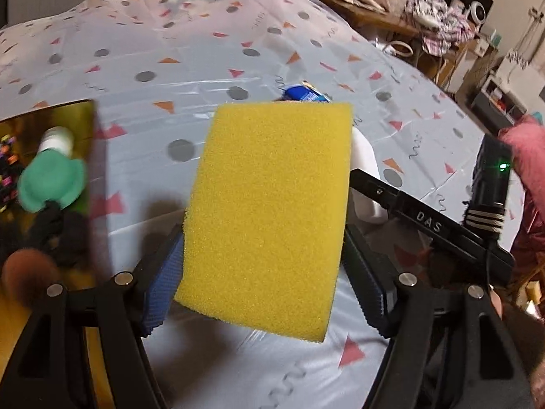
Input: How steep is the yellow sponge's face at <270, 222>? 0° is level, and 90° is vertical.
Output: 26 degrees.
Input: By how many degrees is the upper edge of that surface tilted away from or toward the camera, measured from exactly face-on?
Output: 14 degrees away from the camera.
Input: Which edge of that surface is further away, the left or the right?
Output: The left edge.
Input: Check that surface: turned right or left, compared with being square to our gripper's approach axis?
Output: Left.
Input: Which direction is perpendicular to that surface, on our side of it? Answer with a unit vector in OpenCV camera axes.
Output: x=-0.15, y=-0.31, z=-0.94
